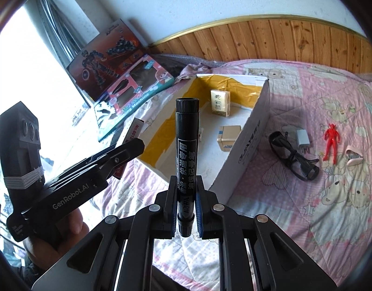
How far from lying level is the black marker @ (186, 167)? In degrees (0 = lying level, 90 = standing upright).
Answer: 53°.
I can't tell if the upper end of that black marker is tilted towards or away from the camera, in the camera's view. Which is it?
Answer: Towards.
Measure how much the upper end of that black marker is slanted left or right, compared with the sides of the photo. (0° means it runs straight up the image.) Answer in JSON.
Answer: {"direction": "right", "degrees": 1}
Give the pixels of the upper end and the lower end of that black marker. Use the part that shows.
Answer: (187, 97) and (185, 237)
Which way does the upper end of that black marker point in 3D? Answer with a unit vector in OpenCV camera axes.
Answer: (0.01, -0.92, -0.39)
